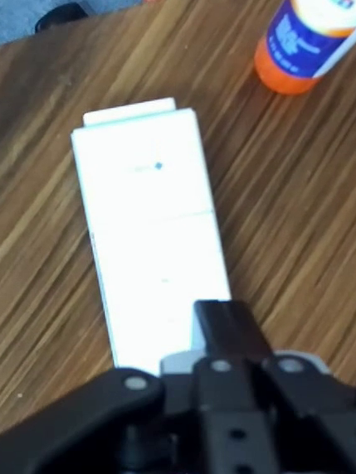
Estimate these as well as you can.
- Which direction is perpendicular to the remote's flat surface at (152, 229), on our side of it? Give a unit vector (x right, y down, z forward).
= [0.12, -0.13, -0.98]
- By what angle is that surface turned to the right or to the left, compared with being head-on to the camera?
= 4° right
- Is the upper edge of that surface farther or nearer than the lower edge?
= farther
